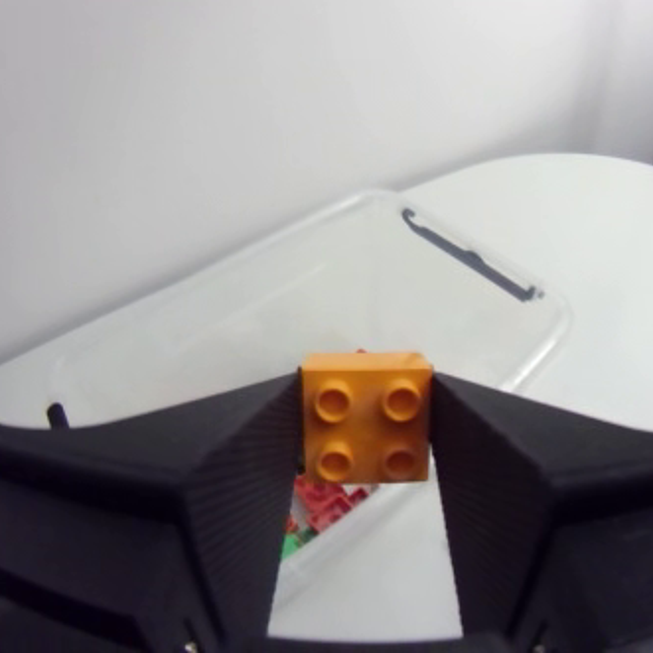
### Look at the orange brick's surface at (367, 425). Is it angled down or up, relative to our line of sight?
down

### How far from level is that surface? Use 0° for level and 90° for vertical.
48°

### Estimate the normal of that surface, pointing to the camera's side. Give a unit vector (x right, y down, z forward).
x=-0.07, y=0.13, z=-0.99

